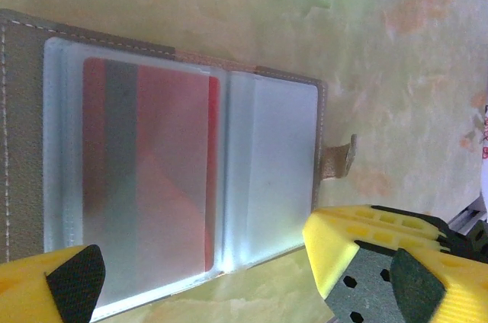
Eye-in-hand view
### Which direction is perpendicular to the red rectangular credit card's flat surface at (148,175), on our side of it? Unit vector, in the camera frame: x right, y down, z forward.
(0.64, 0.12, -0.76)

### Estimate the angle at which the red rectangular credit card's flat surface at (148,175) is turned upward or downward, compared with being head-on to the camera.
10° downward

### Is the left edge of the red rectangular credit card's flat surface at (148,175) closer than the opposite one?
yep

